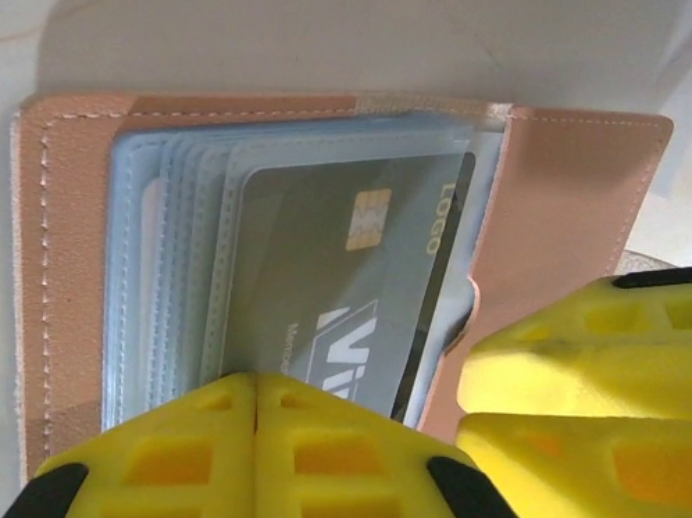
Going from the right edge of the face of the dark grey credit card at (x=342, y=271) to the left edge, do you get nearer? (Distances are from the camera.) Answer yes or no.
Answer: yes
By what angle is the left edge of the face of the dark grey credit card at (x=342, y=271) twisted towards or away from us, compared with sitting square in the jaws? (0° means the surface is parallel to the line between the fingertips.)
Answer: 36 degrees towards
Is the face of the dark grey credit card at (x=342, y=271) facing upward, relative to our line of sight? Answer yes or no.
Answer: no
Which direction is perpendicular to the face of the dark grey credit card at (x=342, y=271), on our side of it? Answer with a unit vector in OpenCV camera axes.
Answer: (0.70, 0.38, -0.61)
